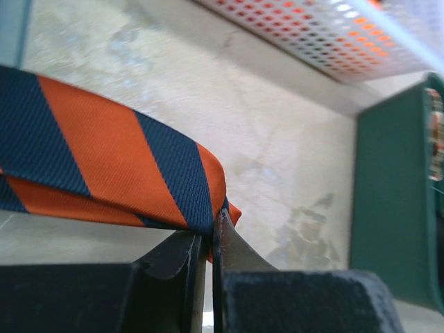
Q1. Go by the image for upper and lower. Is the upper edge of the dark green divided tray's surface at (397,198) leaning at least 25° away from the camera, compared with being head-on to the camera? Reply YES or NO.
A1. NO

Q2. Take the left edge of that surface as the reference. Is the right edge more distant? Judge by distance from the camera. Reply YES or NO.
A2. NO

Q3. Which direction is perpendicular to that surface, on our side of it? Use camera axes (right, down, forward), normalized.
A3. x=-0.91, y=-0.29, z=-0.29

